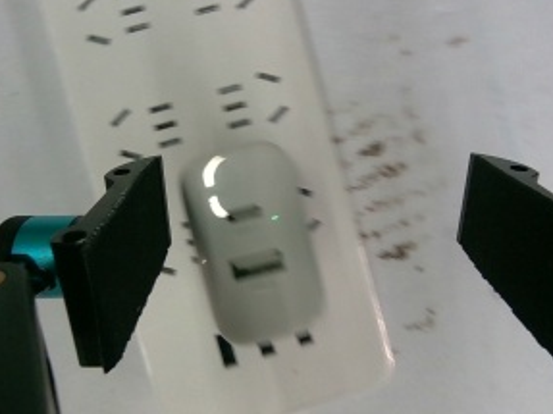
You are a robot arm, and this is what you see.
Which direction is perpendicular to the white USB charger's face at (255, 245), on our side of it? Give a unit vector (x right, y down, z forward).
(0.08, 0.05, -1.00)
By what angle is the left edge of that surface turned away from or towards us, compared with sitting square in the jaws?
4° towards us
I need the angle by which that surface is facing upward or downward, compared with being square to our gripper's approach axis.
19° upward
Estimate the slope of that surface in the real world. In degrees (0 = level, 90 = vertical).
1°
